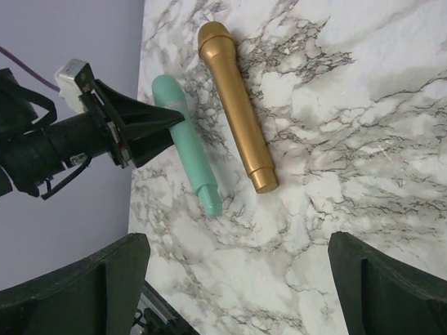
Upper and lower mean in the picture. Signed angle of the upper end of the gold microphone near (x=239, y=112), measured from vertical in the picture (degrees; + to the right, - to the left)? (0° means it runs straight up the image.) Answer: -20
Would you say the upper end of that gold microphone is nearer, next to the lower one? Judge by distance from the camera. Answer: no
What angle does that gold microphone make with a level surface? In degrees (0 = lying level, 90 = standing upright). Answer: 4 deg
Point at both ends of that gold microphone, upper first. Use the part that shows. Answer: (x=207, y=22) and (x=268, y=191)
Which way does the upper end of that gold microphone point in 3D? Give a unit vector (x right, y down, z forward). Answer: x=-0.28, y=-0.88, z=0.39
